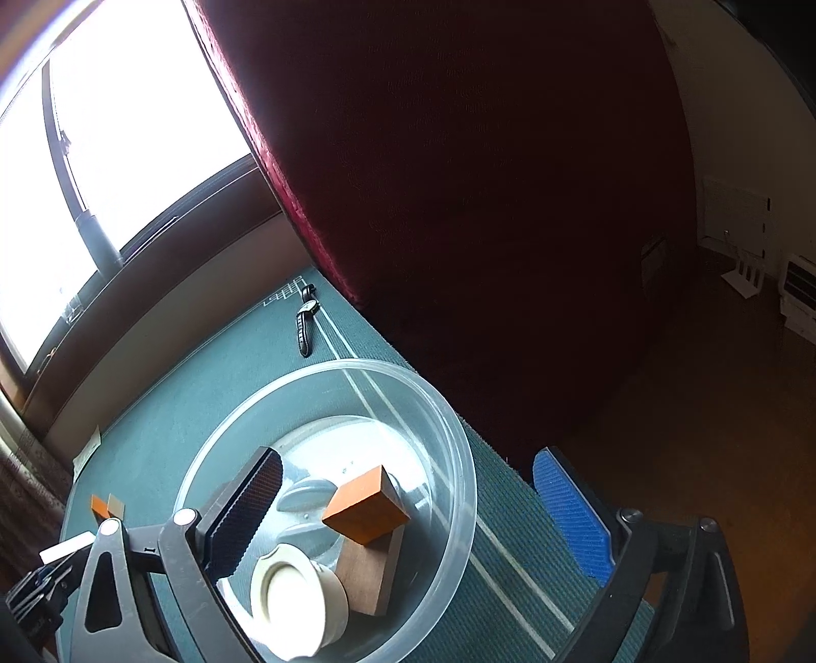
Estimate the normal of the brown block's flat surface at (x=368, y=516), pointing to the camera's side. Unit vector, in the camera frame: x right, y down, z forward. [0.31, 0.37, -0.87]
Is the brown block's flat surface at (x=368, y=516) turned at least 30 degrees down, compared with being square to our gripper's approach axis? no
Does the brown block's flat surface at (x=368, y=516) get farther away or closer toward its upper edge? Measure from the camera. closer
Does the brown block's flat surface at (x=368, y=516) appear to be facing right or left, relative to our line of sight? right
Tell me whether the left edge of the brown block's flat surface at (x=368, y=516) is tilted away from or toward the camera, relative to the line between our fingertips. toward
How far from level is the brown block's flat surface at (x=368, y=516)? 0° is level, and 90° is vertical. 85 degrees
